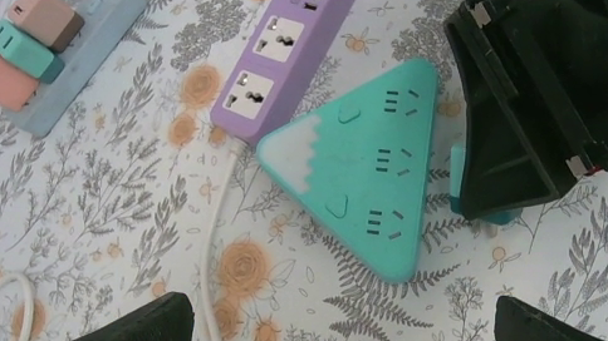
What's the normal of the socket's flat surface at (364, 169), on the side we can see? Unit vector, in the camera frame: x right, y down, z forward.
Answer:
x=-0.20, y=-0.33, z=-0.92
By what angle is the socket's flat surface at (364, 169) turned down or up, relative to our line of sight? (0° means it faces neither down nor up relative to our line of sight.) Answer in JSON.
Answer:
{"direction": "up", "degrees": 19}
